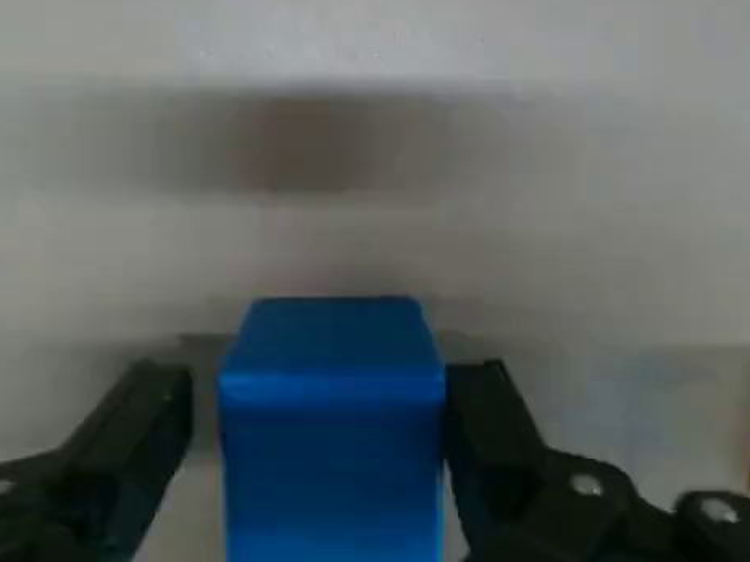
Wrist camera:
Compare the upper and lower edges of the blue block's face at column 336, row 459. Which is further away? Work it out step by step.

Normal (right, down, forward): x=0.04, y=0.28, z=-0.96
Result: the lower edge

